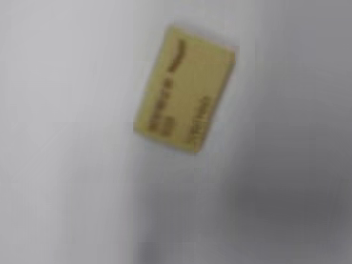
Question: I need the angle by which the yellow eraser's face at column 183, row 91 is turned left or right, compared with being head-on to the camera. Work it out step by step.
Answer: Normal (right, down, forward): x=-0.01, y=0.22, z=-0.98
Result: 0 deg

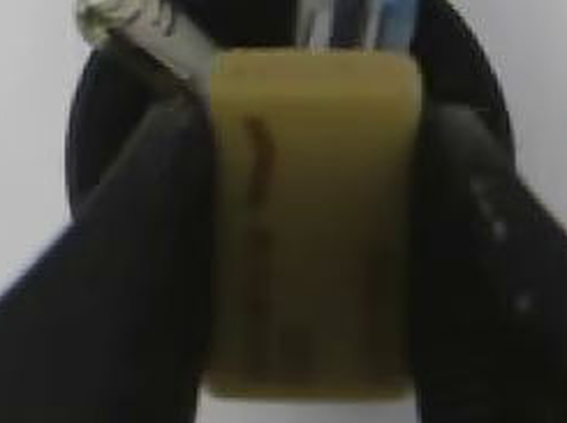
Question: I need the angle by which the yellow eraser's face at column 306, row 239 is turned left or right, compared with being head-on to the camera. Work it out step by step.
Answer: Normal (right, down, forward): x=0.00, y=0.27, z=-0.96
Result: 1 deg right

